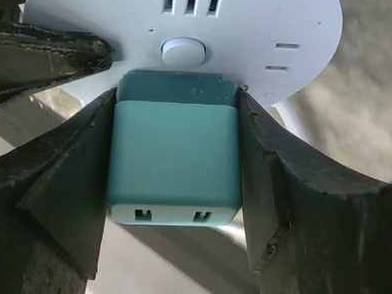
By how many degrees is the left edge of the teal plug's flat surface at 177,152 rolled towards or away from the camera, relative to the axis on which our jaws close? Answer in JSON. {"direction": "towards", "degrees": 3}
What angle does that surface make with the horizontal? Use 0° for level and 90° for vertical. 75 degrees.
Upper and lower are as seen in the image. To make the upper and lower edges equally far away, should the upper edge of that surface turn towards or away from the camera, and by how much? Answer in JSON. {"turn": "towards", "degrees": 17}
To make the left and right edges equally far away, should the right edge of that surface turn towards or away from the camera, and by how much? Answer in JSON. {"turn": "towards", "degrees": 1}
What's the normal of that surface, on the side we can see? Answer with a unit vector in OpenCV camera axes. x=0.06, y=-0.31, z=-0.95
